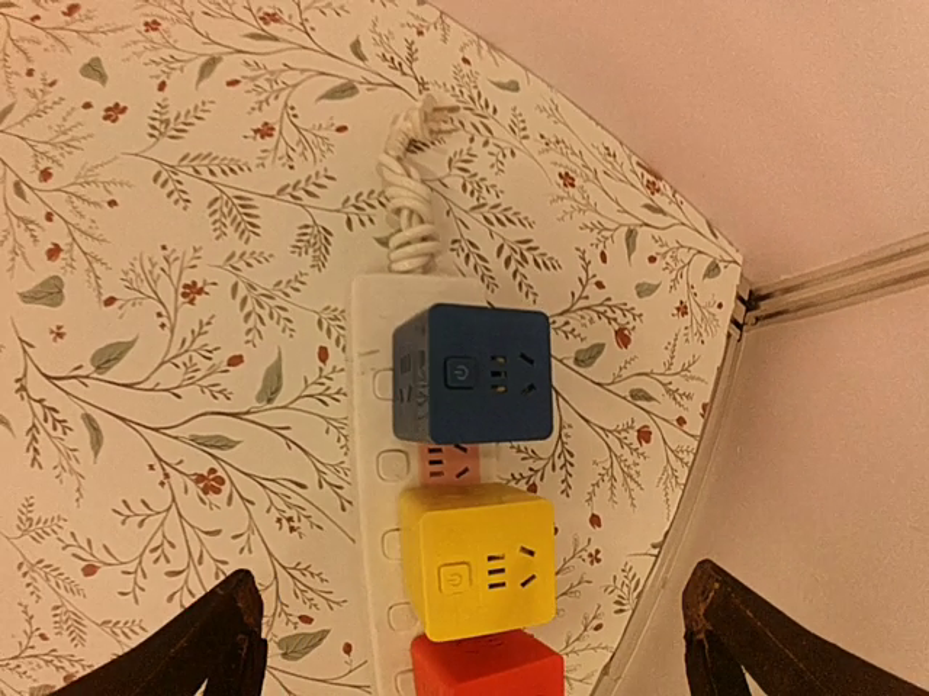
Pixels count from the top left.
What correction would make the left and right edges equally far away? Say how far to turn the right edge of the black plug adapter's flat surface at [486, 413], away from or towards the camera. Turn it towards the camera by 26°
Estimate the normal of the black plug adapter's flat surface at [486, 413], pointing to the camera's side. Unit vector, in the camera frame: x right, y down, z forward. [0.39, -0.13, -0.91]
